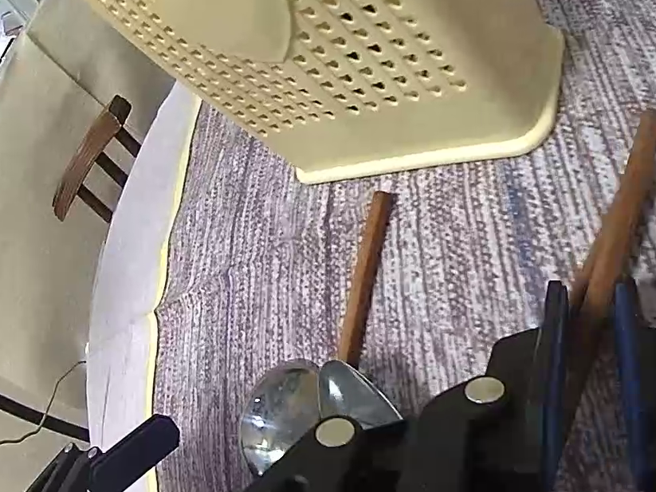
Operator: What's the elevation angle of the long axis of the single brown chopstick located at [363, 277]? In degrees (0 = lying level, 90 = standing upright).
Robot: 0 degrees
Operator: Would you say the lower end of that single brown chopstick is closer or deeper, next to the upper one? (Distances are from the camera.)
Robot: closer
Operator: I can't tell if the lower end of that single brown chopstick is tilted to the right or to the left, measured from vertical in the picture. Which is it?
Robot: to the left
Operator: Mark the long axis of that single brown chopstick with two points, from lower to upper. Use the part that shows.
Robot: [346, 364] and [385, 191]
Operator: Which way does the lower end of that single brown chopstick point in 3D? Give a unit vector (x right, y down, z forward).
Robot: [-0.27, 0.92, -0.27]
